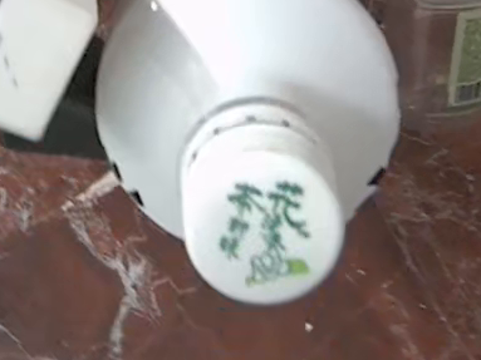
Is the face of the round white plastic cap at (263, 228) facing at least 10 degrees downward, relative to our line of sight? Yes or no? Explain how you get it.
Normal (right, down, forward): [0.04, 0.45, -0.89]
Result: Yes.
